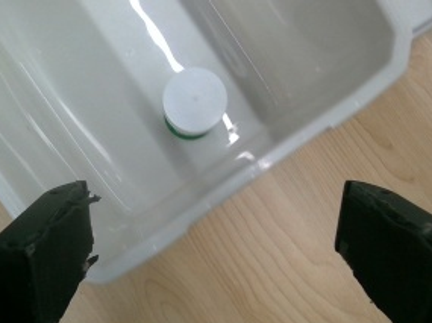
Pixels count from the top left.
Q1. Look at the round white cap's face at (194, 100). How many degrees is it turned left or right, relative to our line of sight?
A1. 2 degrees right

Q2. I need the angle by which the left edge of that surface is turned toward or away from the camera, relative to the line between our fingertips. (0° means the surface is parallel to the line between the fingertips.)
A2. 0 degrees

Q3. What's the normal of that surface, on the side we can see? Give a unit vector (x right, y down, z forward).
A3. [0.10, -0.03, -1.00]

